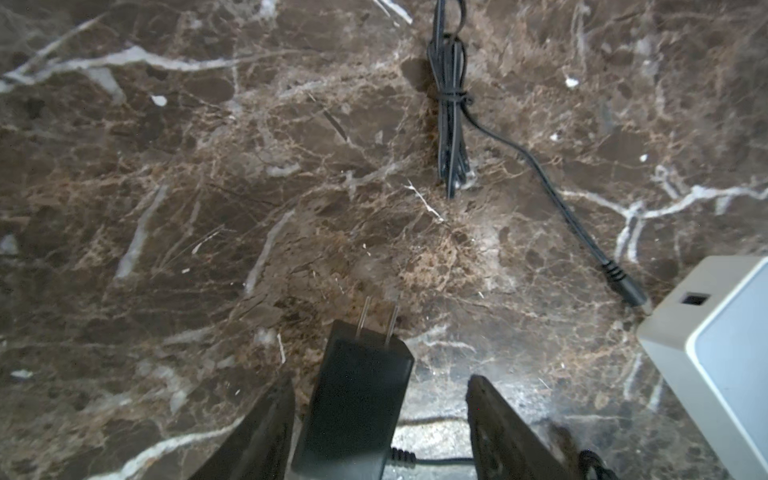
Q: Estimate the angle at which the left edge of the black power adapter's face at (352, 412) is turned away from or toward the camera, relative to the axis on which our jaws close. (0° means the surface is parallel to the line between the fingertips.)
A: 6° toward
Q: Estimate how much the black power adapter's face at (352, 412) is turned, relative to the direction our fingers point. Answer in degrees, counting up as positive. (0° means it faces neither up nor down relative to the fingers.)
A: 26
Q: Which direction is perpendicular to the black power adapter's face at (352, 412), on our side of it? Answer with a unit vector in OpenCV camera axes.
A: (0.13, 0.02, -0.99)
